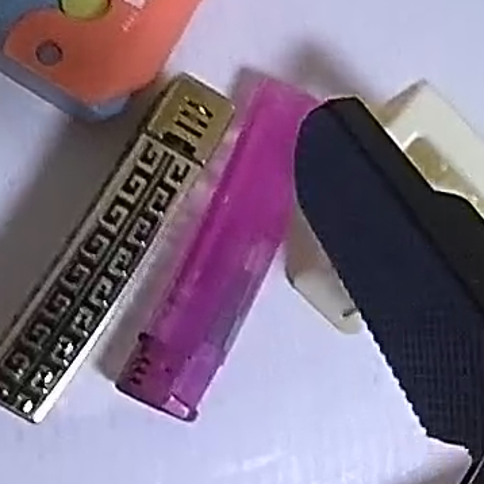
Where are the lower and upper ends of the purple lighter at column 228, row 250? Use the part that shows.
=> column 154, row 410 and column 291, row 83
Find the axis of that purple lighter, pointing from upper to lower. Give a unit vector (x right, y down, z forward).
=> [-0.35, 0.93, -0.13]
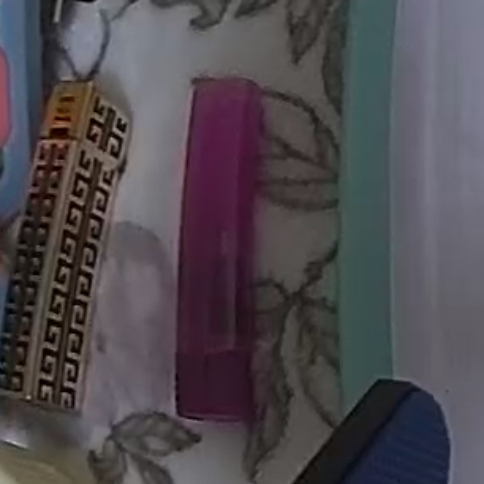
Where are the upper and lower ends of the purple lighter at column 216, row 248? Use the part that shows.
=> column 232, row 77 and column 213, row 420
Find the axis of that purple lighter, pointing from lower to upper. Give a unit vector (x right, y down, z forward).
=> [0.07, -0.94, 0.33]
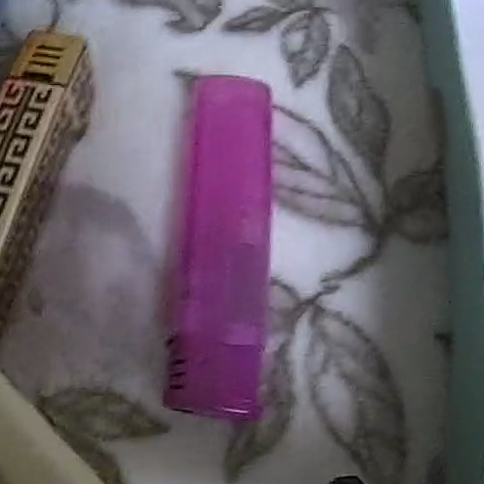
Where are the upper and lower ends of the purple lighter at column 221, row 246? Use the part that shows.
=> column 228, row 76 and column 208, row 417
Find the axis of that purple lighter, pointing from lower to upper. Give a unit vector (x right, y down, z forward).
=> [0.05, -0.91, 0.41]
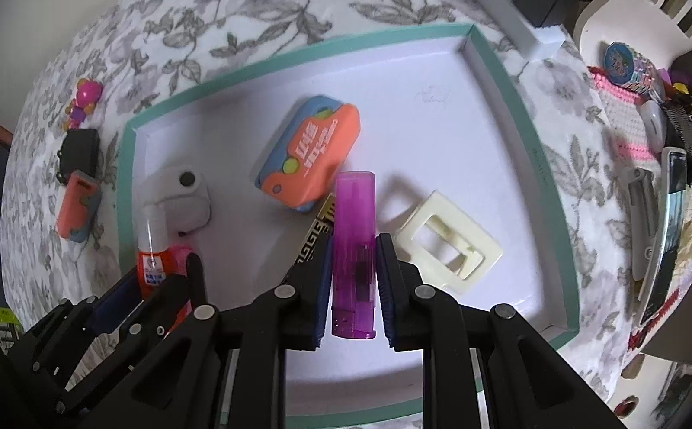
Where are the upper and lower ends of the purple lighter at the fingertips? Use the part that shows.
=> column 354, row 171 and column 353, row 339
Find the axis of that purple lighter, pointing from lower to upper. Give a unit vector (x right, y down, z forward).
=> [0.01, -0.99, 0.13]
